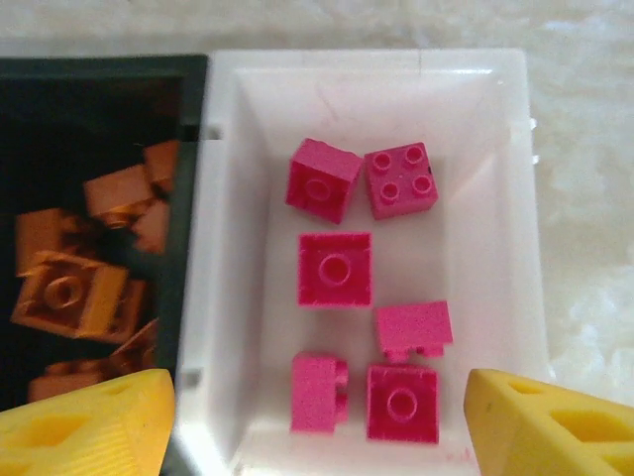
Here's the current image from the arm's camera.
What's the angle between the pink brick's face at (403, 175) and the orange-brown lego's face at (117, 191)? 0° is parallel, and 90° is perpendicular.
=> 6 degrees
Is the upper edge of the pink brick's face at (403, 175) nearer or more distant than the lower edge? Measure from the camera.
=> More distant
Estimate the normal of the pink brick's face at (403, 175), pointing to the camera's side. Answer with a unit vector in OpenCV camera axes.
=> [-0.12, -0.12, -0.99]
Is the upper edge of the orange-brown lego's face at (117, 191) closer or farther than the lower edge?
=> Farther
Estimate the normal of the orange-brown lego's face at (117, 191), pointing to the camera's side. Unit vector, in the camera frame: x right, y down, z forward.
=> [-0.07, -0.21, -0.97]
